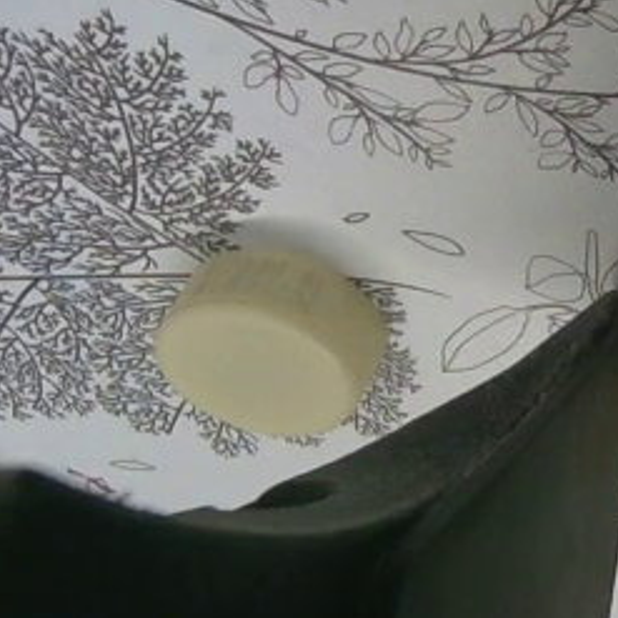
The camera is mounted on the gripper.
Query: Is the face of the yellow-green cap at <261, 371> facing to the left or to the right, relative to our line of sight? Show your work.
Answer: Normal (right, down, forward): x=-0.37, y=0.65, z=-0.67
Result: to the left
